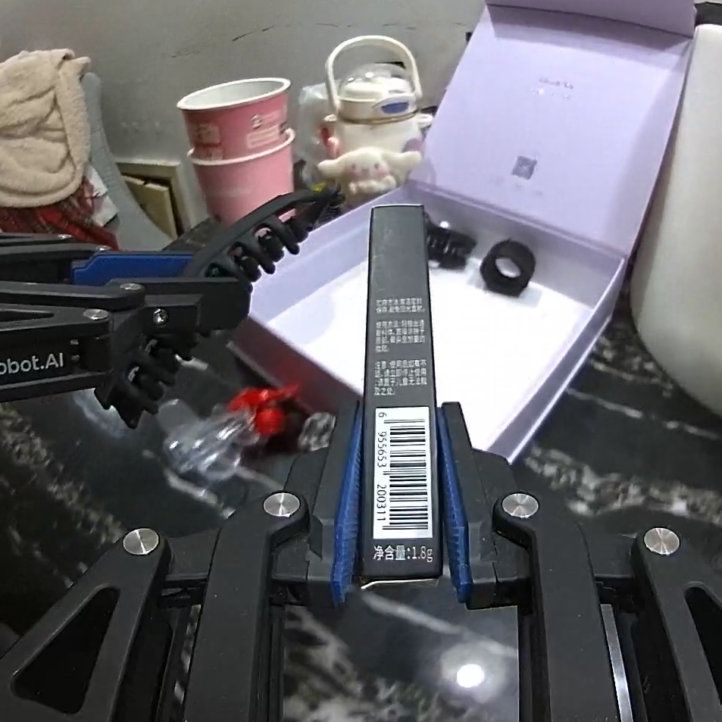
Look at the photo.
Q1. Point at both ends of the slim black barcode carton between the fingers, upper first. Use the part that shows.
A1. (398,205) and (401,579)

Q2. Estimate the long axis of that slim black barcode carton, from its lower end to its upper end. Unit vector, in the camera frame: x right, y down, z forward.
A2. x=0.04, y=-0.85, z=0.52

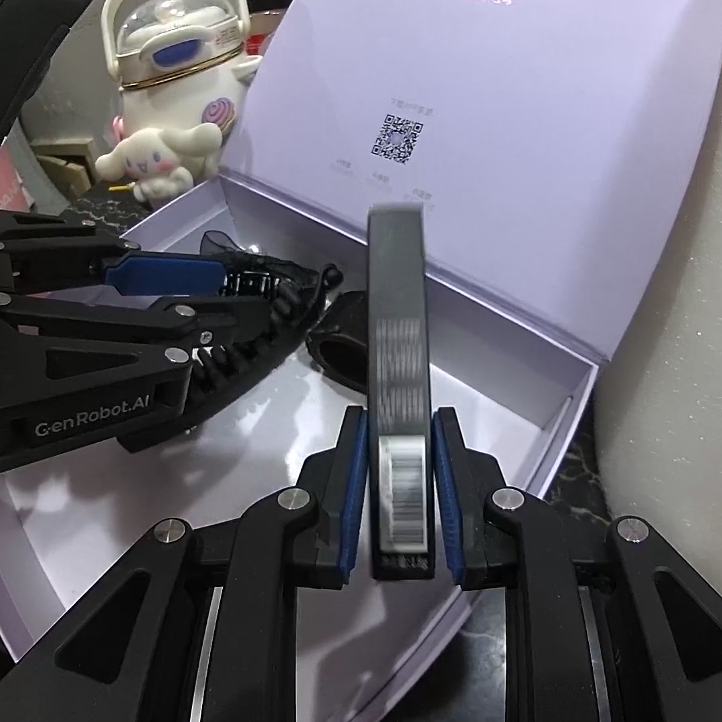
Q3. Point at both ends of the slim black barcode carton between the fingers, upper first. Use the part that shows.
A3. (393,205) and (405,579)

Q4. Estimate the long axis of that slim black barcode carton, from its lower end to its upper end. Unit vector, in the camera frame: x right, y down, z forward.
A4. x=0.02, y=-0.90, z=0.43

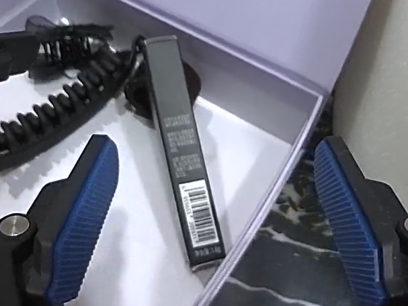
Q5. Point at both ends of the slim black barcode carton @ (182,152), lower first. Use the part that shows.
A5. (209,266) and (158,36)

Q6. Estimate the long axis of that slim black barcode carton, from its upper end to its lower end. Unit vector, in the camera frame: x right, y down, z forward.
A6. x=0.22, y=0.97, z=-0.08

